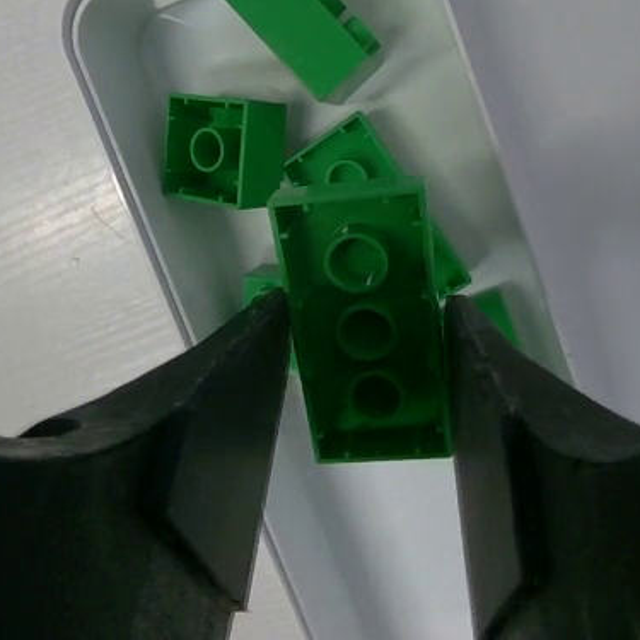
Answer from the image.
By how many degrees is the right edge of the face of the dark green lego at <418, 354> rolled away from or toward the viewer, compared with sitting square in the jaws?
Toward by 2 degrees
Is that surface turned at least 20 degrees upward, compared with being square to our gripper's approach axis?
Yes
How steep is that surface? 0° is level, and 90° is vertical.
8 degrees
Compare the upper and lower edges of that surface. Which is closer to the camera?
Upper
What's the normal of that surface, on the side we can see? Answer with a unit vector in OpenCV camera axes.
(-0.14, 0.38, -0.92)
